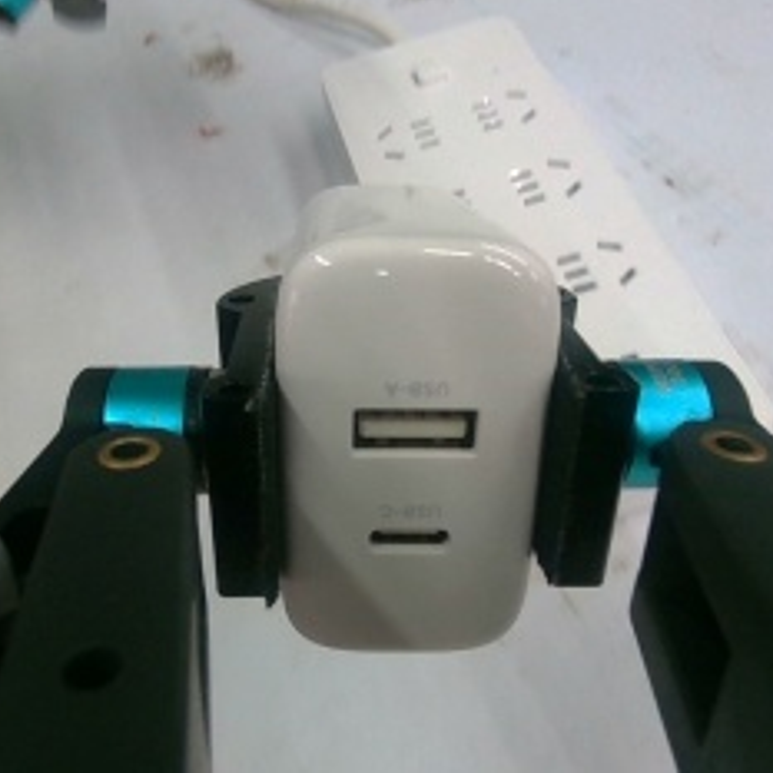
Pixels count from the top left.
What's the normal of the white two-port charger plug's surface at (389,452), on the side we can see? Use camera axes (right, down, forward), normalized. x=0.04, y=0.31, z=-0.95
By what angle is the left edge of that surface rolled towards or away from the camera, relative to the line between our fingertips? away by 2°
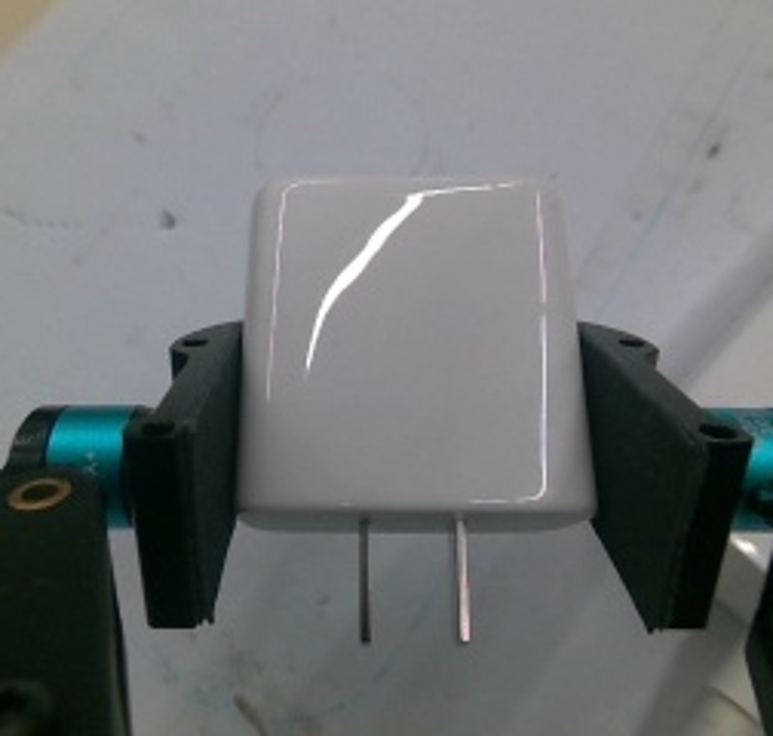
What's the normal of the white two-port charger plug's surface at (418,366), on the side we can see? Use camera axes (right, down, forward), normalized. x=-0.01, y=-0.27, z=-0.96
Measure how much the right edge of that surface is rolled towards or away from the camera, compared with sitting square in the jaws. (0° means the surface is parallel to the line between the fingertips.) towards by 4°
